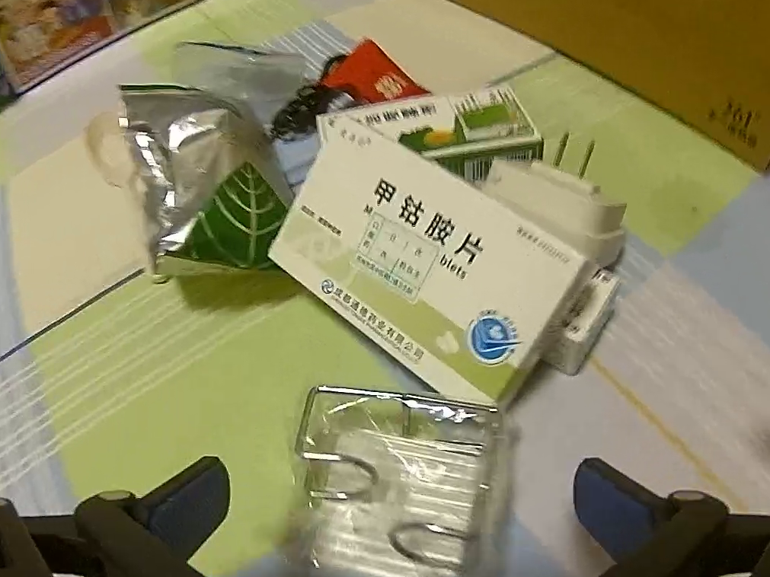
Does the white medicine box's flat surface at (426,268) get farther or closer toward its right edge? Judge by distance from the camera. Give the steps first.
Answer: Normal (right, down, forward): (-0.45, -0.08, -0.89)
Result: Closer.
